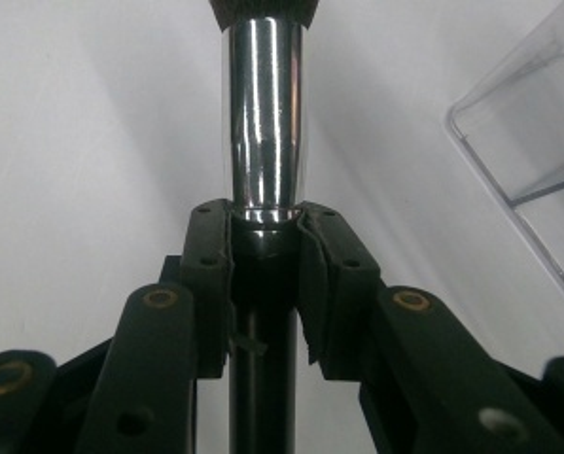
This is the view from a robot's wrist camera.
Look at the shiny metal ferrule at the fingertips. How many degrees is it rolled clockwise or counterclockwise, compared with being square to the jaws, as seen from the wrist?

Counterclockwise by 3 deg.

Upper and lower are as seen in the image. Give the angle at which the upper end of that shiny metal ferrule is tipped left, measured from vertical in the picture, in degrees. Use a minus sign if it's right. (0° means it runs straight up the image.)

2

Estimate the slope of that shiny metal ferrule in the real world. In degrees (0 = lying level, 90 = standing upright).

15 deg.

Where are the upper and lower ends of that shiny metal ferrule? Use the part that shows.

(260, 18) and (268, 224)

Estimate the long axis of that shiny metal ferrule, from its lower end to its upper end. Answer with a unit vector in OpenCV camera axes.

x=-0.03, y=-0.99, z=-0.12

